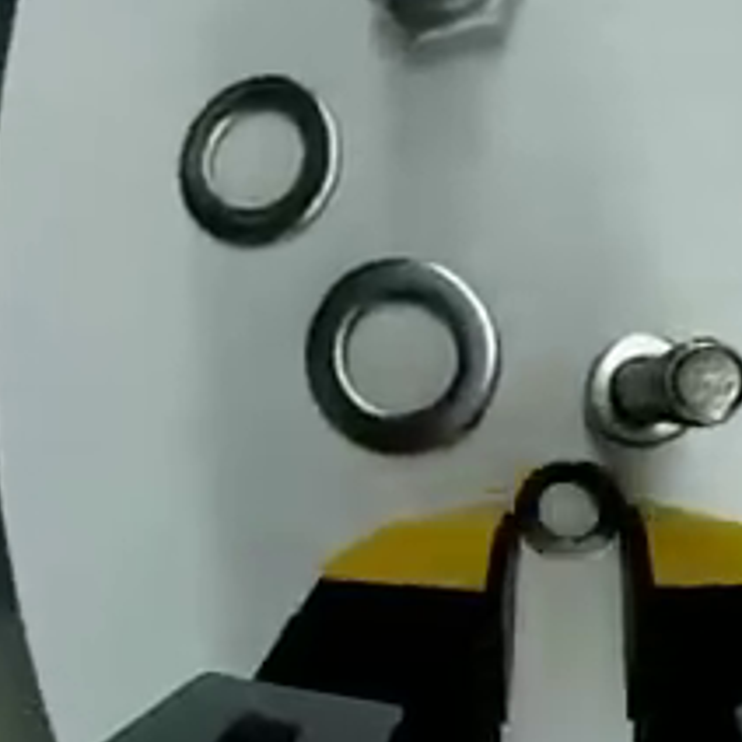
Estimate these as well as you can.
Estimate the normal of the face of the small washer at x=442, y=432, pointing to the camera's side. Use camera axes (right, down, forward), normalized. (-0.22, -0.04, -0.97)
